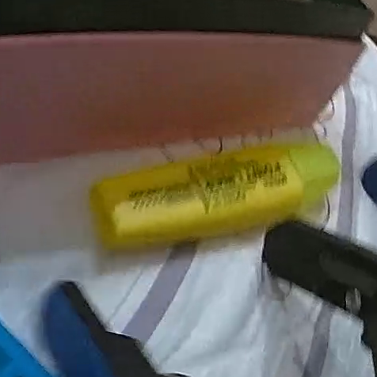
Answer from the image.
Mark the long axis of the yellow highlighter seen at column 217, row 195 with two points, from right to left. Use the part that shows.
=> column 339, row 164 and column 91, row 222
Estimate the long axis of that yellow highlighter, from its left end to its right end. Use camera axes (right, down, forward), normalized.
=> x=0.81, y=-0.15, z=0.57
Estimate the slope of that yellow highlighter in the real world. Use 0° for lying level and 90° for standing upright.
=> 4°
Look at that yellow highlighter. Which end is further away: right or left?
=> right
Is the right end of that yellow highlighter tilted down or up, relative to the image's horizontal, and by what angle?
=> up by 13°
